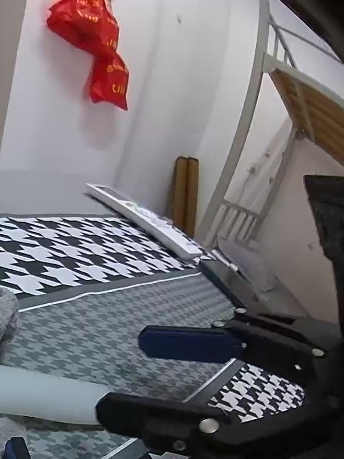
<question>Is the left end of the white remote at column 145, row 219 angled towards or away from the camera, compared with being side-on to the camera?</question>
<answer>Away.</answer>
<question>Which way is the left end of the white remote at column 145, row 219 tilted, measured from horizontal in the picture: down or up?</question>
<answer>Up.</answer>
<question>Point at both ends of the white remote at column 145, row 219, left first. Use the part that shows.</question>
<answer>column 86, row 183 and column 200, row 261</answer>
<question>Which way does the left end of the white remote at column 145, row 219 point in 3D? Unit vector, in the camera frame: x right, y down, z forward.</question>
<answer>x=-0.78, y=-0.51, z=0.36</answer>
